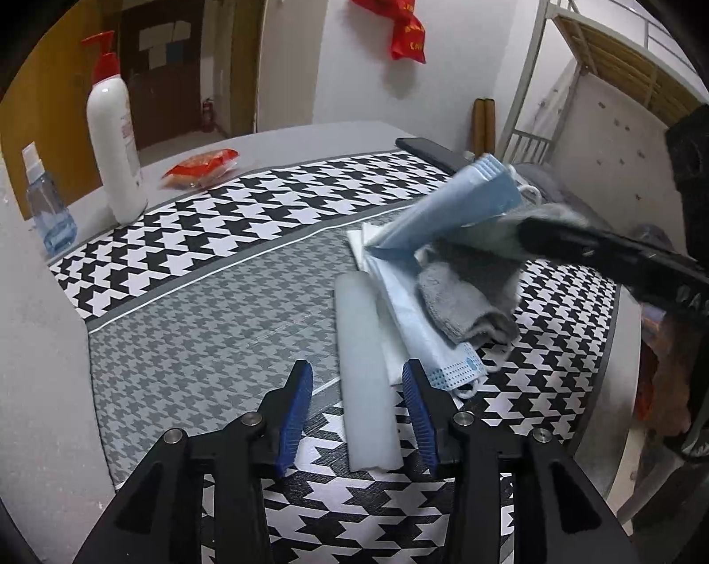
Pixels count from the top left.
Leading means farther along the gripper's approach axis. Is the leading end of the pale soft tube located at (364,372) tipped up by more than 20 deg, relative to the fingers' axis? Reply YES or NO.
YES

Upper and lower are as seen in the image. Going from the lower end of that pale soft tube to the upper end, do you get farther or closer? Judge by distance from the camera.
farther

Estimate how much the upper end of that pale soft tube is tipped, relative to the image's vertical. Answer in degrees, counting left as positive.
7

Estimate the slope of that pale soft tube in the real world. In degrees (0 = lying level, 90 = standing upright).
5 deg

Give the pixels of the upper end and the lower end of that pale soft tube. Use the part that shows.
(352,272) and (375,471)

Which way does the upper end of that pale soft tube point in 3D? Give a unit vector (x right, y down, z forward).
x=-0.10, y=-0.79, z=0.60

